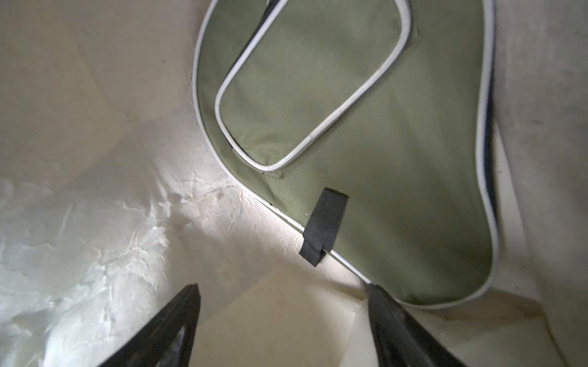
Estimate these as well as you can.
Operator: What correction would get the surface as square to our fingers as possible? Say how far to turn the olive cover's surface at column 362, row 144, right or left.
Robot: turn it 21 degrees right
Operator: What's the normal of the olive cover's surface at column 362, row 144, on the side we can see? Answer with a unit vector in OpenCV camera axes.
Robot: (-0.32, 0.25, -0.91)
